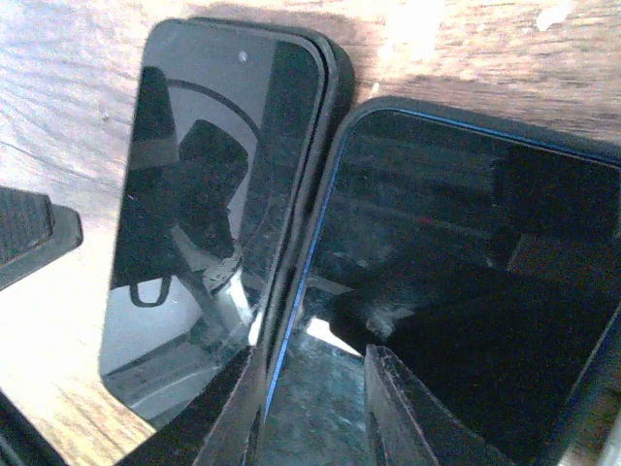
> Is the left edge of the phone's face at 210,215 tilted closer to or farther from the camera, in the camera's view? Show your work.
Normal (right, down, forward): (-0.51, 0.10, -0.86)
Result: Farther.
